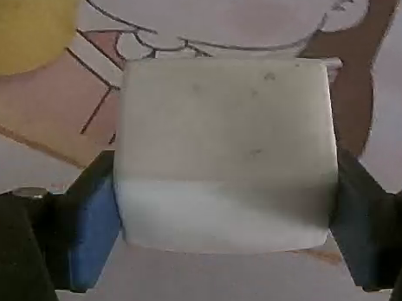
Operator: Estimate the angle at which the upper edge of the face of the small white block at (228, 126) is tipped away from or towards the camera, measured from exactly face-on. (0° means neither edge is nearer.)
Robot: away by 35 degrees
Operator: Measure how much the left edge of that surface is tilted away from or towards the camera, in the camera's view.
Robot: away by 2 degrees
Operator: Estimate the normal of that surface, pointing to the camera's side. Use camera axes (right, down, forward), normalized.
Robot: [-0.07, -0.54, -0.84]
